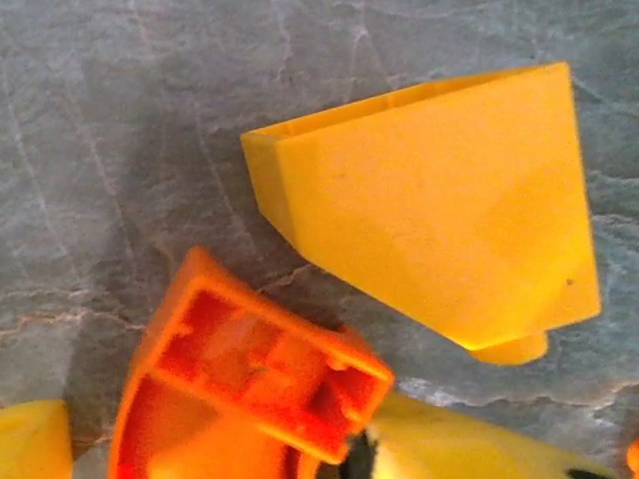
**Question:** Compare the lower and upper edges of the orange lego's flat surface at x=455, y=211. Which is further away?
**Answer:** The lower edge.

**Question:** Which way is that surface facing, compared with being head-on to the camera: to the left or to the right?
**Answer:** To the right.

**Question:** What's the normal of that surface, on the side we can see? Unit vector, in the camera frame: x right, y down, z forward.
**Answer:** [0.24, 0.25, -0.94]

